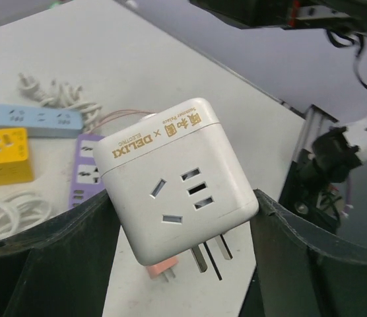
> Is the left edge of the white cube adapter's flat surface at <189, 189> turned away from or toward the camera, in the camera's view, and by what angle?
Away from the camera by 3°
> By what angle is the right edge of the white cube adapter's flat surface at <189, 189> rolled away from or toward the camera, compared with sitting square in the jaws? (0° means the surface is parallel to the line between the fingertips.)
Toward the camera by 1°
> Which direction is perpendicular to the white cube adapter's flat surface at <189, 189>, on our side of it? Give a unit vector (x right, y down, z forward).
(-0.07, -0.13, -0.99)
